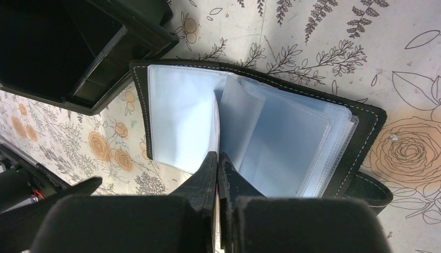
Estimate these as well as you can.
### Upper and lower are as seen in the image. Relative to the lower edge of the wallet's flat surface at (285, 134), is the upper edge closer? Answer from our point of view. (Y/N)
Y

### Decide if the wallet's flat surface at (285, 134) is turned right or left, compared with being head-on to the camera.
Left.

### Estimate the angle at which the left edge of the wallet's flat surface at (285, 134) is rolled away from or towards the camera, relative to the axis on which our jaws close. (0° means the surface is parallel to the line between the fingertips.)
Away by 22 degrees.

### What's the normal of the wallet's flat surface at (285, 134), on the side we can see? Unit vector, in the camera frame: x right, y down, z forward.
(-0.38, 0.39, -0.84)

